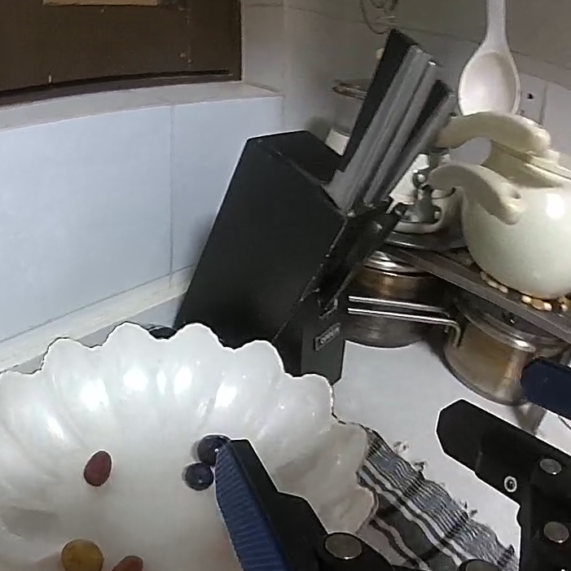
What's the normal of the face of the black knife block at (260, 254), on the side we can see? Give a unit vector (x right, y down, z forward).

[-0.59, 0.30, -0.75]

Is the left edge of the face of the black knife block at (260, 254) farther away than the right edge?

Yep.

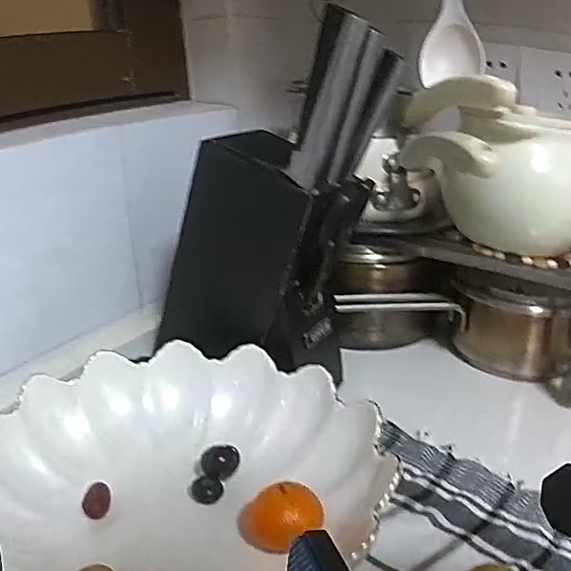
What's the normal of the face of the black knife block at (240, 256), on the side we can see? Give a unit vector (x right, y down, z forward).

[-0.53, 0.27, -0.80]

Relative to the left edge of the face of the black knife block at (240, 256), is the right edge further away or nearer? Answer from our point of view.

Nearer.

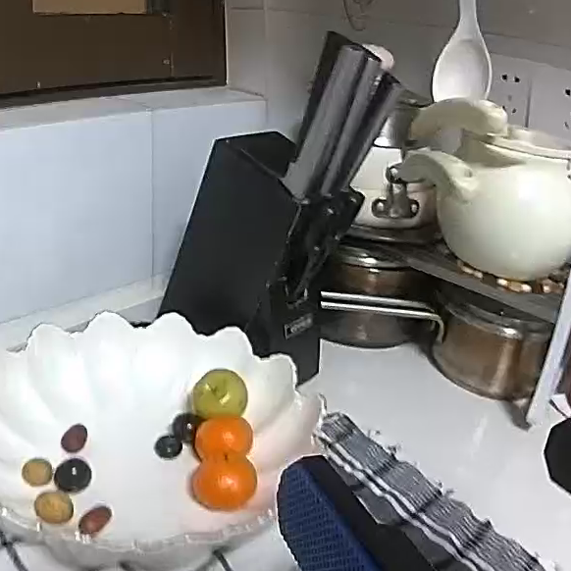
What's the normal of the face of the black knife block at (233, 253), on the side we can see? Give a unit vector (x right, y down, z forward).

[-0.61, 0.23, -0.76]

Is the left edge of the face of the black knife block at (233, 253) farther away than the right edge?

Yep.

